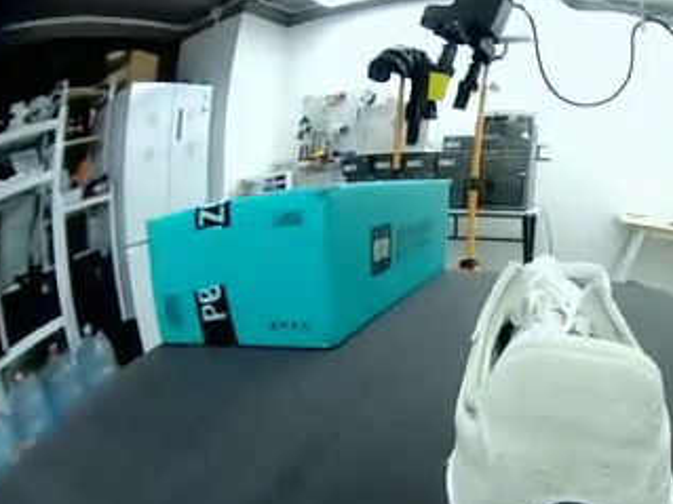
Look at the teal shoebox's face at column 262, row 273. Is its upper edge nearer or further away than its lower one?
nearer
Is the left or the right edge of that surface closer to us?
the right edge
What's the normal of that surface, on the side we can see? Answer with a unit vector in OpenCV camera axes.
[-0.47, 0.17, -0.87]
